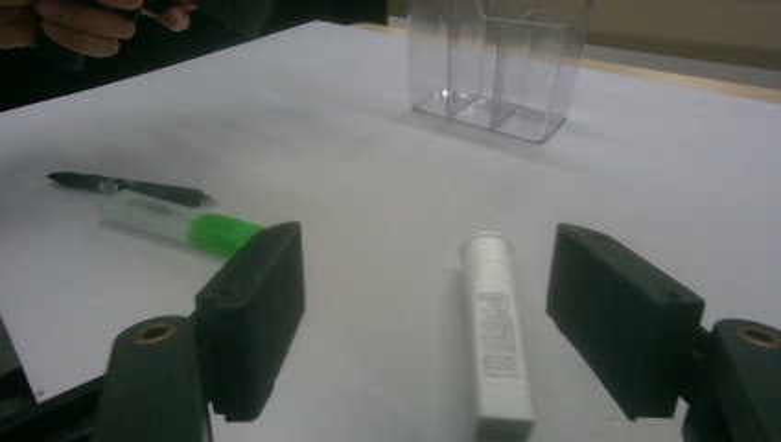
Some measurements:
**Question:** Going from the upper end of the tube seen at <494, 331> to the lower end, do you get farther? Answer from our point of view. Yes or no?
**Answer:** No.

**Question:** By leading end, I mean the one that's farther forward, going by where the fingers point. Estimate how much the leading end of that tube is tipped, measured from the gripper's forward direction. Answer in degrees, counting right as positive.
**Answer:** 5

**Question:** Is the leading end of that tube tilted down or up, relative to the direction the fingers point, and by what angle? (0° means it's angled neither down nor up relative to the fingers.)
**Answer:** 25 degrees up.

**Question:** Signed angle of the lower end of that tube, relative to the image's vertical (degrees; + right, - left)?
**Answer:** 7

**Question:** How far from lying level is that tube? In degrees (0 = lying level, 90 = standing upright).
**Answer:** 1 degree.

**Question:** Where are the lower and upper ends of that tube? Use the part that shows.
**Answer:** <509, 441> and <482, 235>

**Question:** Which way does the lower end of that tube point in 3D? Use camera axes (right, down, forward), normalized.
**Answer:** (-0.08, 0.66, -0.74)

